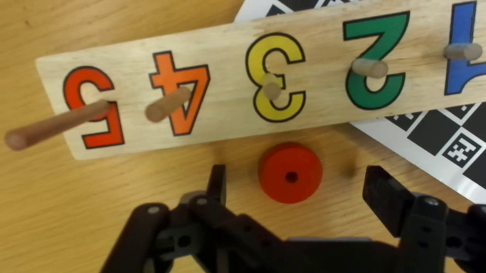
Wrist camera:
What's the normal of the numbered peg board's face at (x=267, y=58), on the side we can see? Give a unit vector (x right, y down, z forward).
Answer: x=-0.03, y=0.33, z=-0.94
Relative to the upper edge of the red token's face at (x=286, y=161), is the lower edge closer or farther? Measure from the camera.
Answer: farther
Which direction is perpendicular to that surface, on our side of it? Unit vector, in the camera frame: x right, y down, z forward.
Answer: x=0.03, y=0.31, z=-0.95
